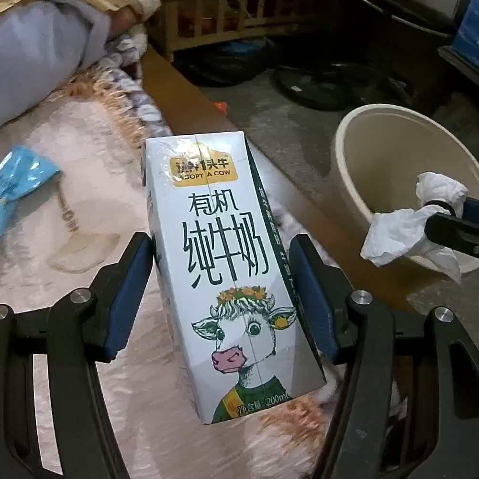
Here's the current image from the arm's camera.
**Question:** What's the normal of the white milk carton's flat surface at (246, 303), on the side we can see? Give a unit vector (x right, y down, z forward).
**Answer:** (0.20, -0.31, -0.93)

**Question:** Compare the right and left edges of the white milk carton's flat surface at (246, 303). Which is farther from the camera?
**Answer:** Right

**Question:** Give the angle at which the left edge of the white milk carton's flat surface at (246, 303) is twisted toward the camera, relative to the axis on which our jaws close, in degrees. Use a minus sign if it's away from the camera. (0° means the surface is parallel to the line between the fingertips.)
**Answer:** 8

